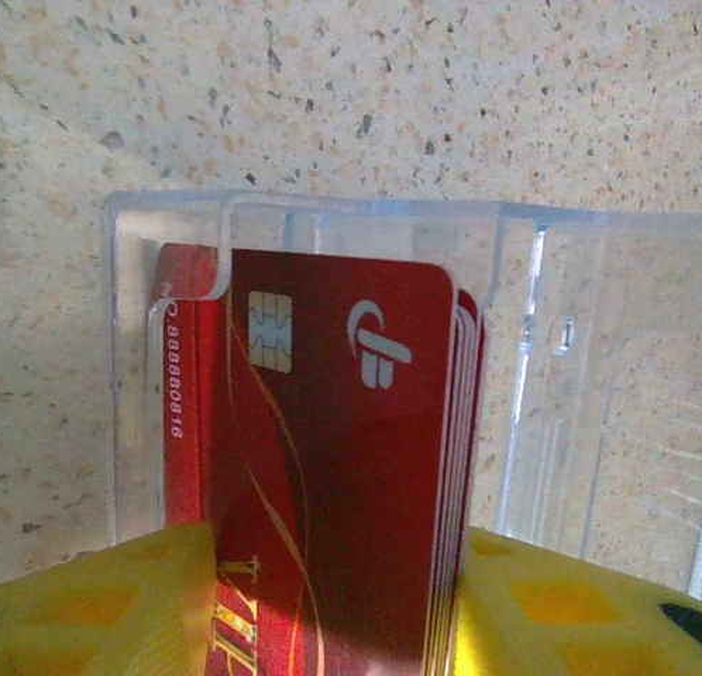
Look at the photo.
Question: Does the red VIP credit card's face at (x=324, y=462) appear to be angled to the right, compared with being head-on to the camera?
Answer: No.

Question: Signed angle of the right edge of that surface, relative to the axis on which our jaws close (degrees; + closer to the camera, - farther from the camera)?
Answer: 37

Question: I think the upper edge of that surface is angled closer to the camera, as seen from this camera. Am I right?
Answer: Yes.

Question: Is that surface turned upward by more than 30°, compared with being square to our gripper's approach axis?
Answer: No.

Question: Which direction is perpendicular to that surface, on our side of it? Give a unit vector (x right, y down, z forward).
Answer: (-0.56, 0.12, -0.82)

